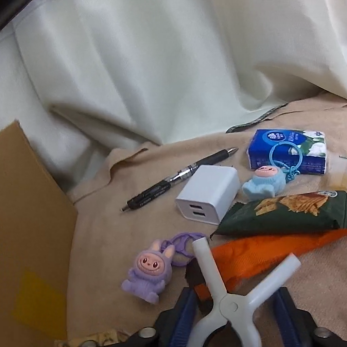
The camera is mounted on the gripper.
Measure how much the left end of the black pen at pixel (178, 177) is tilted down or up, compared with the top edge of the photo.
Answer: 29° down.
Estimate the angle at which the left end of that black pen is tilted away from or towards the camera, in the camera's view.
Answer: 5° towards the camera.
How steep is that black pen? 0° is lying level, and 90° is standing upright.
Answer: 1°.
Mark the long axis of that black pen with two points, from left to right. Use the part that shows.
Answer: (122, 212) and (237, 147)
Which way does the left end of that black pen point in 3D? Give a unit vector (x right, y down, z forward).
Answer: (-0.87, 0.48, -0.07)
